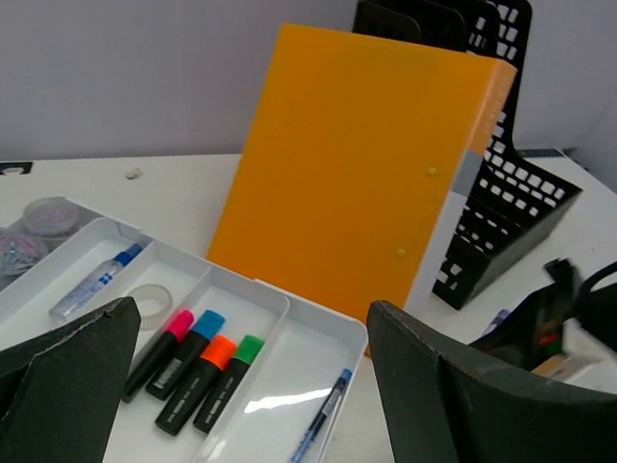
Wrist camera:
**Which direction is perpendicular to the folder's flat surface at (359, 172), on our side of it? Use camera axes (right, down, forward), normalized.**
x=-0.28, y=-0.01, z=-0.96

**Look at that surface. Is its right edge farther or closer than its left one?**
closer

